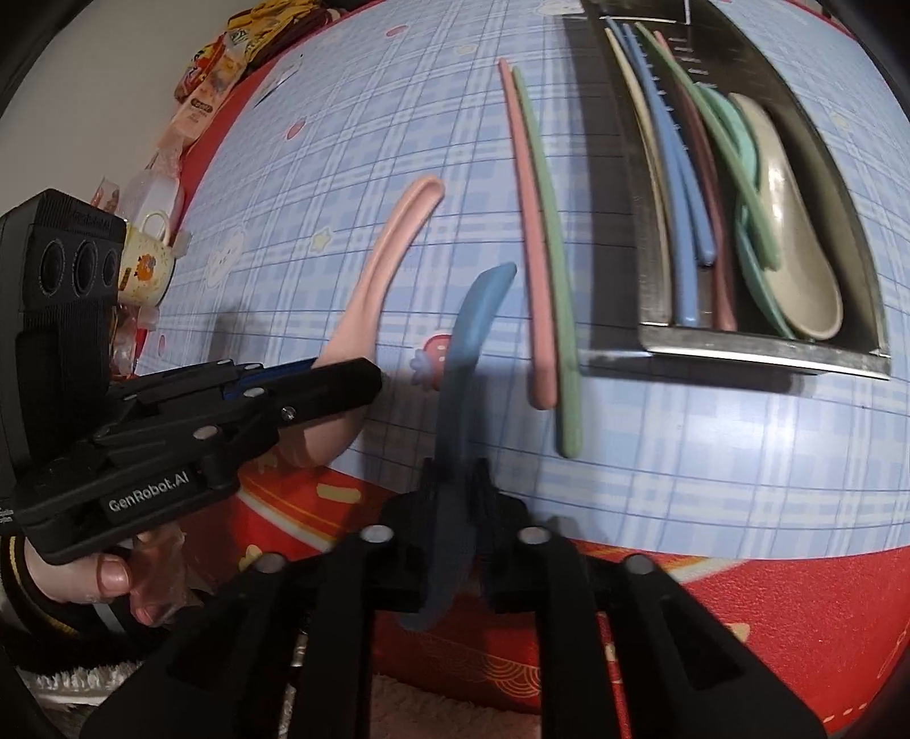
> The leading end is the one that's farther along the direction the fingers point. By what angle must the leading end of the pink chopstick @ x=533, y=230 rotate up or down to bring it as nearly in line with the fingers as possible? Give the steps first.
Ends: upper x=502, y=58; lower x=546, y=409
Axis, lower to upper (right, down, forward): [0.00, -0.98, 0.18]
Fingers: [-0.01, -0.23, 0.97]
Result: Turn it 66° down.
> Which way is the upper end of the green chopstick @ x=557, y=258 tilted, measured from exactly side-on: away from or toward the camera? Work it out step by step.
Ends: upper x=515, y=66; lower x=572, y=457
Axis, lower to upper (right, down, forward): [-0.01, -0.98, 0.18]
Result: Away.
